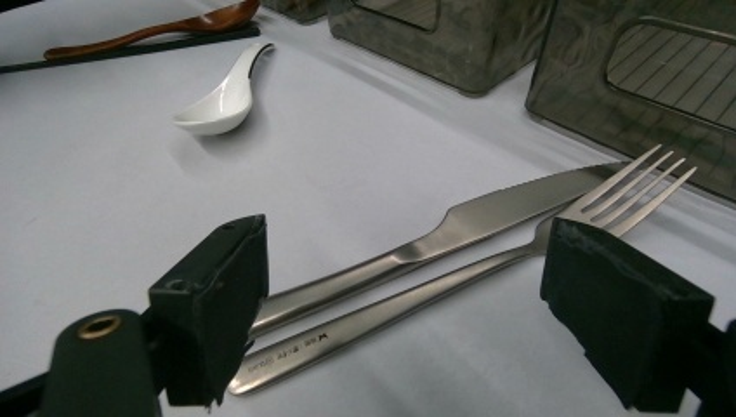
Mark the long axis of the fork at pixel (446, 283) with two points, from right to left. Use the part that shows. (692, 165) and (228, 387)
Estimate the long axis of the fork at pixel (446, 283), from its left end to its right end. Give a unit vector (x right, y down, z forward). (0.91, -0.37, 0.20)
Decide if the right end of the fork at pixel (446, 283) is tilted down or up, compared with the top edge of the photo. up
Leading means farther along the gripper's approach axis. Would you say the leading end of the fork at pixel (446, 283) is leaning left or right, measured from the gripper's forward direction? right
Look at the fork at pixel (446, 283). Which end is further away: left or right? right
